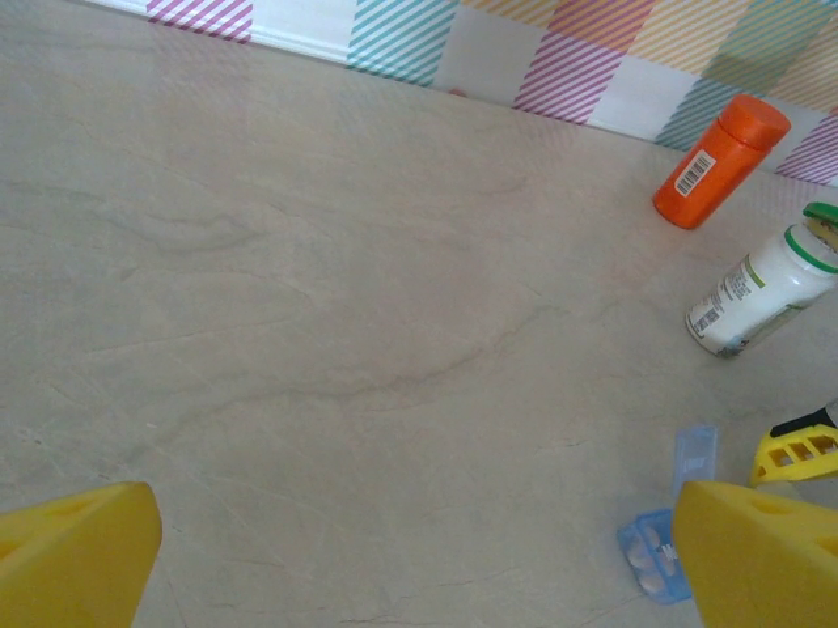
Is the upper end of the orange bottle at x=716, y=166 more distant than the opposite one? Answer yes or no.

no

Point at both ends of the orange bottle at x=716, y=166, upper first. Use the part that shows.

x=771, y=106 and x=668, y=219

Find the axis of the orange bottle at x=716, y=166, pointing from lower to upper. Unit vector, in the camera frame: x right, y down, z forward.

[0.30, -0.59, -0.75]

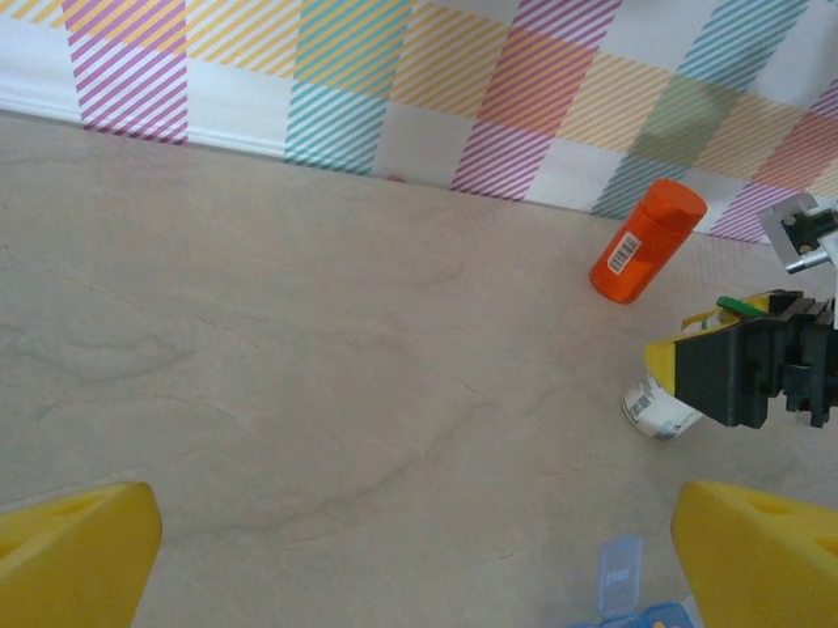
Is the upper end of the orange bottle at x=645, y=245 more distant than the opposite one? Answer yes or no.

no

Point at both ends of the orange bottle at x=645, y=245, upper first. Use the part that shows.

x=688, y=189 and x=606, y=296

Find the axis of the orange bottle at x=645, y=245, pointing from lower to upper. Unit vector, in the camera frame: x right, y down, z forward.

[0.30, -0.68, -0.67]

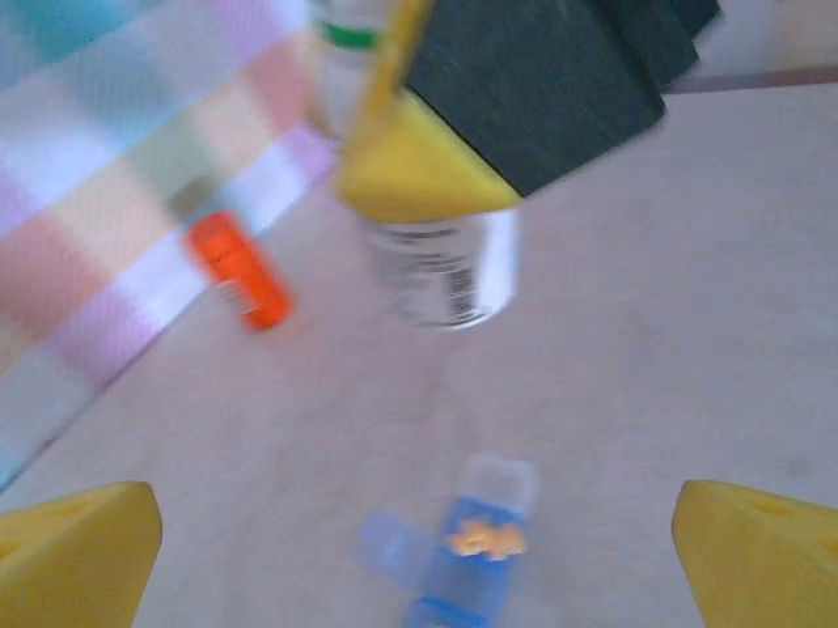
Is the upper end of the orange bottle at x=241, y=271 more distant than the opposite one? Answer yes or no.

no

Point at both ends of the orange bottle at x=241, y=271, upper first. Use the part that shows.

x=201, y=218 and x=279, y=321

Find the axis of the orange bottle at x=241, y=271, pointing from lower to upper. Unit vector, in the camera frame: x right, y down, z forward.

[-0.33, -0.68, -0.65]

